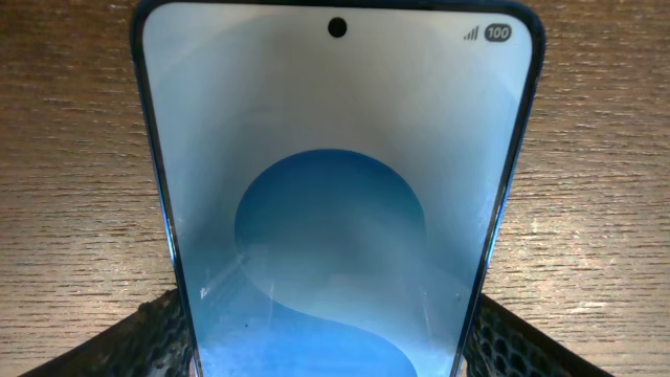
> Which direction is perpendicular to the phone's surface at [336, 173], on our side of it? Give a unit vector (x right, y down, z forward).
(-0.01, 0.38, -0.92)
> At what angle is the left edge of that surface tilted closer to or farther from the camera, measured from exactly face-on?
0°
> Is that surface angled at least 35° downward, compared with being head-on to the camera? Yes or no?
no
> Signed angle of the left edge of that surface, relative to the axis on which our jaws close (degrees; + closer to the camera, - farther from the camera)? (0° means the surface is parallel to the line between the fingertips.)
0
